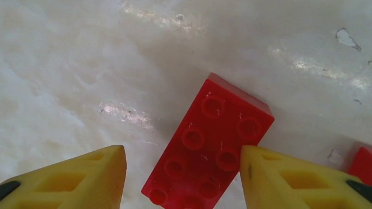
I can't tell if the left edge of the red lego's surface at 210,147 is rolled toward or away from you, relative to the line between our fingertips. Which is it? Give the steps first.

Normal (right, down, forward): [-0.16, 0.29, -0.94]
Line between the fingertips: [1.00, -0.01, 0.02]
Result: away from me

